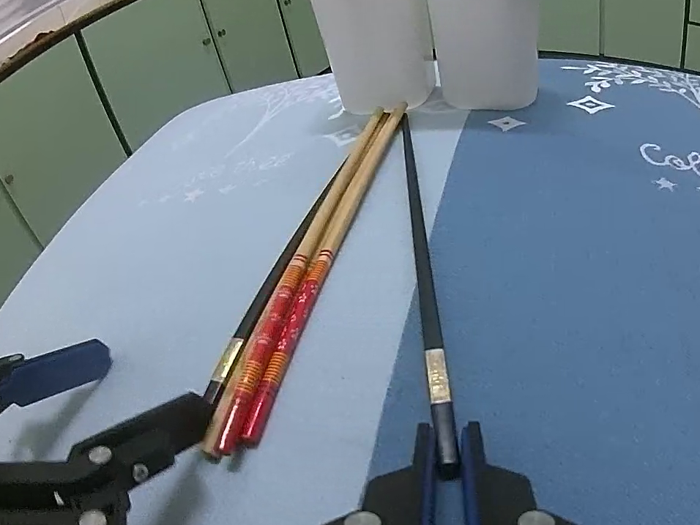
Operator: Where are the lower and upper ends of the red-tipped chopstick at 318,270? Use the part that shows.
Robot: 248,444 and 404,103
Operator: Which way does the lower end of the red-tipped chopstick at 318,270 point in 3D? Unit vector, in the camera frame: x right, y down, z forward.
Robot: x=-0.28, y=0.69, z=-0.66
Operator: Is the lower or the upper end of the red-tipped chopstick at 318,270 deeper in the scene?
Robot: upper
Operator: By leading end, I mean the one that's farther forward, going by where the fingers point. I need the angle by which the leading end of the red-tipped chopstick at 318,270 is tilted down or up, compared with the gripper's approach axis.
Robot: 38° up
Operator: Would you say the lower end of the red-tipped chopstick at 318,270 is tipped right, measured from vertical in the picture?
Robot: no
